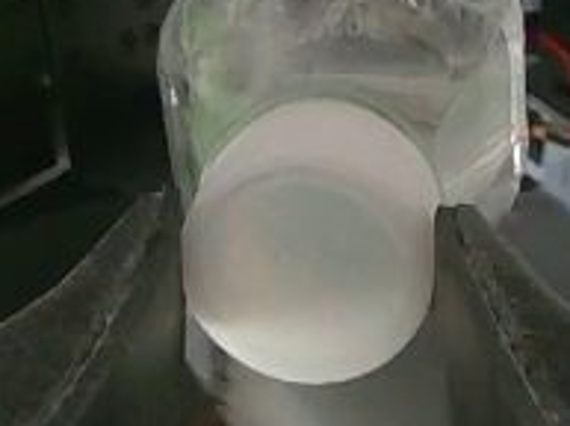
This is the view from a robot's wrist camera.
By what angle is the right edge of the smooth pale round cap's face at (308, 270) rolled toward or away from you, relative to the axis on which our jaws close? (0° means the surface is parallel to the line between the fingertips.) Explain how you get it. Normal (right, down, forward): x=-0.12, y=0.32, z=-0.94
Line between the fingertips: x=1.00, y=0.01, z=-0.04
Result: 5 degrees toward
